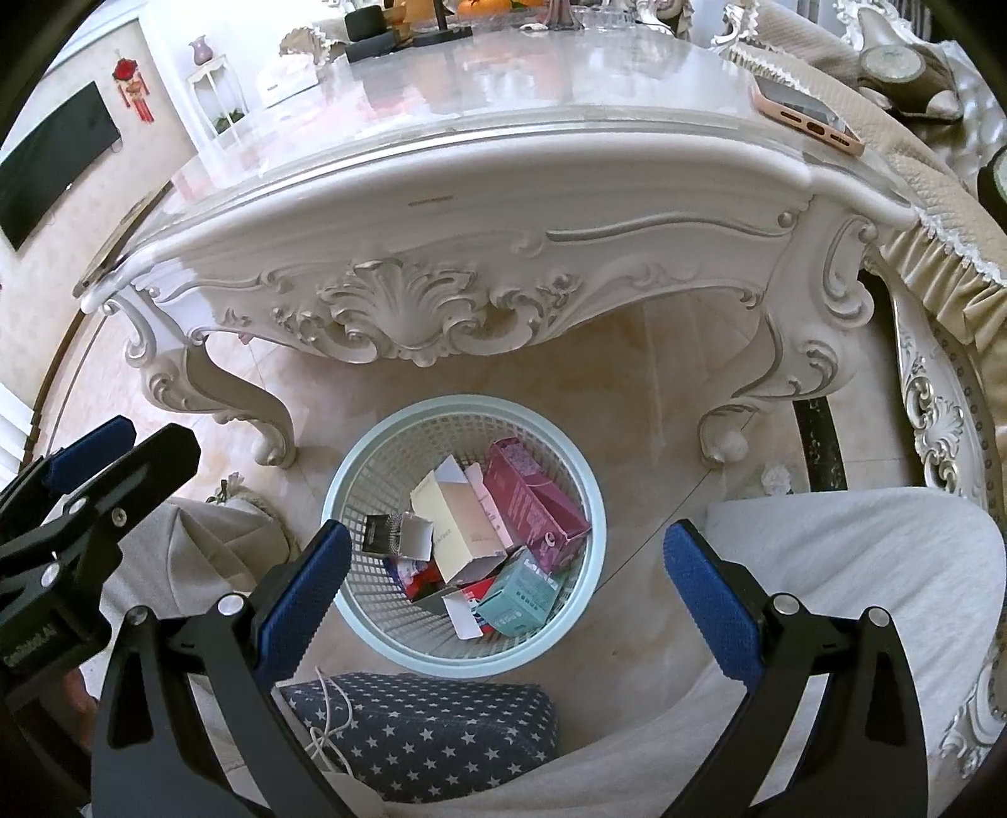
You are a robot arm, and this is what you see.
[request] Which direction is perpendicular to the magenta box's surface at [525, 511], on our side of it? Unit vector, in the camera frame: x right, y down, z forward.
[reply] [-0.83, 0.10, -0.55]
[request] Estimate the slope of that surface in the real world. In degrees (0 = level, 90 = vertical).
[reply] 57 deg
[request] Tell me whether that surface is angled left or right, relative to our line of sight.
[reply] Left
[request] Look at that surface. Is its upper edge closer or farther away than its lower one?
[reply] Closer
